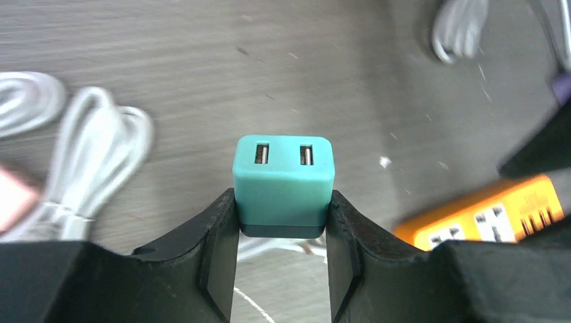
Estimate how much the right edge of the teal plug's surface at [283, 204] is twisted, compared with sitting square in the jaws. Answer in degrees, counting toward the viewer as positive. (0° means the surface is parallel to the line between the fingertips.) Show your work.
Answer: Normal (right, down, forward): [-0.02, 0.58, -0.81]
Line between the fingertips: [1.00, 0.00, 0.00]
Result: 1
